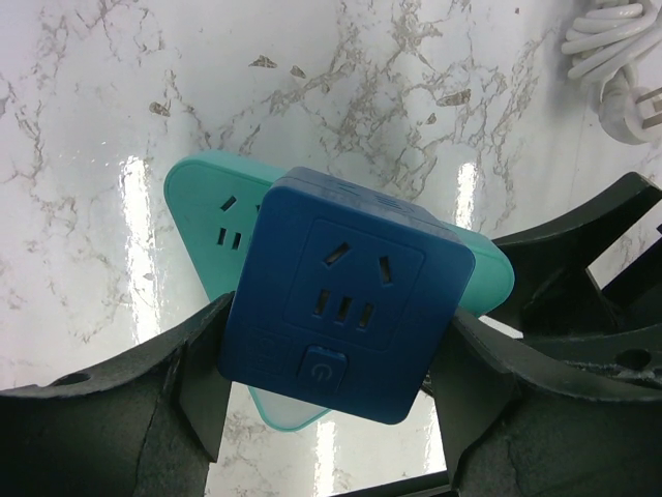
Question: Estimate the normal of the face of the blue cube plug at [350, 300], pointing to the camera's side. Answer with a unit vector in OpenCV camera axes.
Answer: (0.01, 0.30, -0.96)

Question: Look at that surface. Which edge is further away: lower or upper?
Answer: the lower edge

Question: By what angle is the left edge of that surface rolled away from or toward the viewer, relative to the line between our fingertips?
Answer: 1 degree toward the viewer

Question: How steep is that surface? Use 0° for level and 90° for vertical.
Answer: 16 degrees

